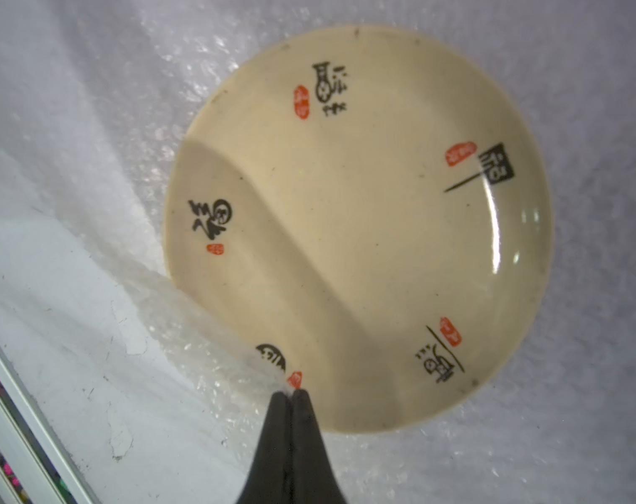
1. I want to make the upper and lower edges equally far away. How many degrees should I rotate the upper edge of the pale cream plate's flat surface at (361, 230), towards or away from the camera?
turn it away from the camera by 5°
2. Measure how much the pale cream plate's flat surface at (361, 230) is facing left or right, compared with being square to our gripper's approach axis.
left by 9°
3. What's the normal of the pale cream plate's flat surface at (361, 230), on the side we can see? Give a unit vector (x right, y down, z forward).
[-0.05, 0.15, -0.99]
